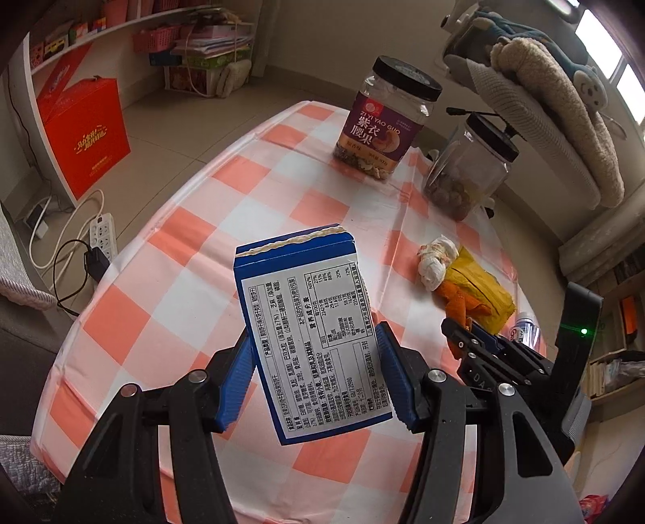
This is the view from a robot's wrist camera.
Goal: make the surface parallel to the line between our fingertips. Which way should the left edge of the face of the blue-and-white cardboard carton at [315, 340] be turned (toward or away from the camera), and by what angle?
Turn it away from the camera by 3 degrees
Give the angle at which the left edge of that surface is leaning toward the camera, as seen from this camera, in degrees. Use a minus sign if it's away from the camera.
4
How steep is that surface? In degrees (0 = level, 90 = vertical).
23 degrees
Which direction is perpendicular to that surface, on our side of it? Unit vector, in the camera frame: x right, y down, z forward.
[0.09, -0.16, -0.98]
